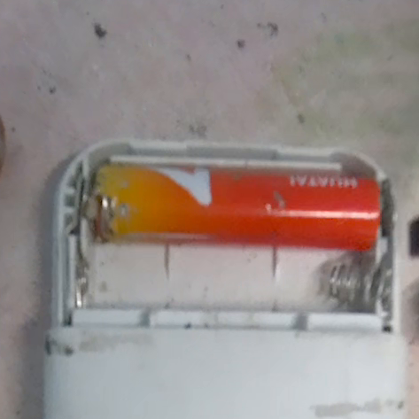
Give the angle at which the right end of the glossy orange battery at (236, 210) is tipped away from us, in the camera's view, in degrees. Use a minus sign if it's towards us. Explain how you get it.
Ends: right (381, 216); left (90, 205)
Axis, left to right (right, down, forward): (1.00, 0.03, 0.02)
Result: 4
